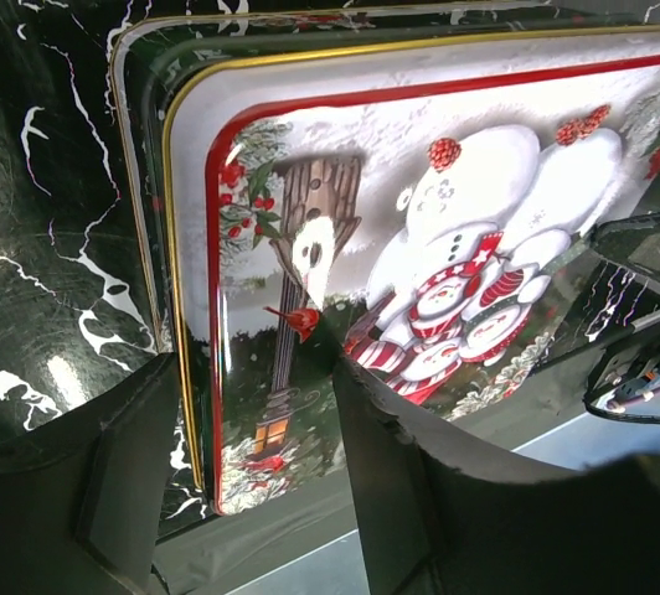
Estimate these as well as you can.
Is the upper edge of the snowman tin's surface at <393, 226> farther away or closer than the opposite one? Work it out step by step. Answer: Normal (right, down, forward): x=0.50, y=0.61, z=-0.62
Result: closer
